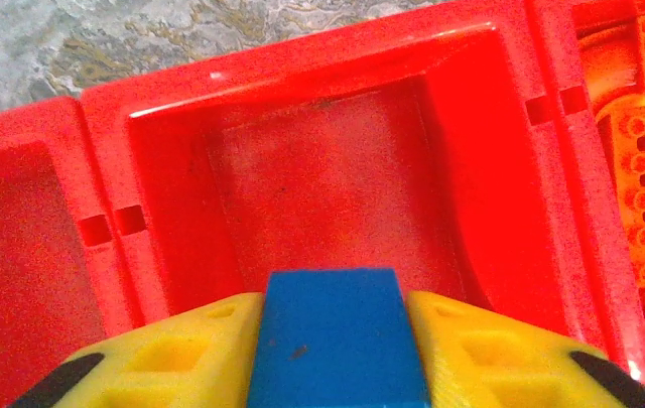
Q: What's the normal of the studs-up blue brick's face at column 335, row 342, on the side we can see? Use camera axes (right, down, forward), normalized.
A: x=-0.05, y=-0.86, z=-0.51
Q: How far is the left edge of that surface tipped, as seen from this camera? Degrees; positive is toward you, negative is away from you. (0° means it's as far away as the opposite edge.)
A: -3
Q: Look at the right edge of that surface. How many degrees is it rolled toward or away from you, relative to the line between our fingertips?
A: 2 degrees toward
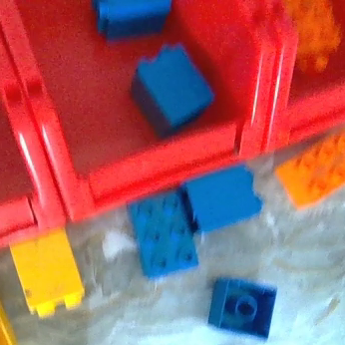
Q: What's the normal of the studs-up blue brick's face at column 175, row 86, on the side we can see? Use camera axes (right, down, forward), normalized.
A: x=0.22, y=-0.23, z=-0.95
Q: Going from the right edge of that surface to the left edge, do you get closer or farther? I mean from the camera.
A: Closer
